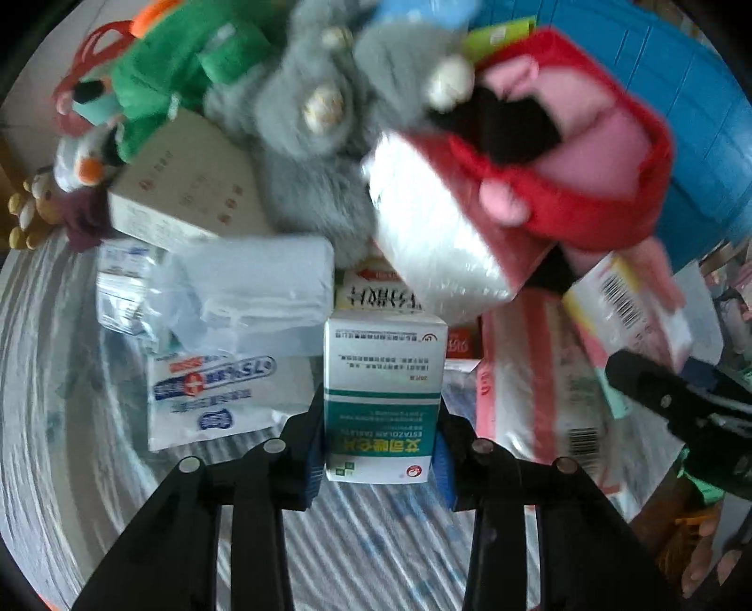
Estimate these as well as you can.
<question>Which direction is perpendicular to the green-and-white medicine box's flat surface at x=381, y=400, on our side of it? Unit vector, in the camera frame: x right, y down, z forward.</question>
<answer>x=-0.01, y=0.08, z=-1.00</answer>
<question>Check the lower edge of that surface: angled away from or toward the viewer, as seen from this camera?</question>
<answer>away</answer>
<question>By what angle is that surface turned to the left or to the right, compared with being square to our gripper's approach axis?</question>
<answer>left by 2 degrees</answer>
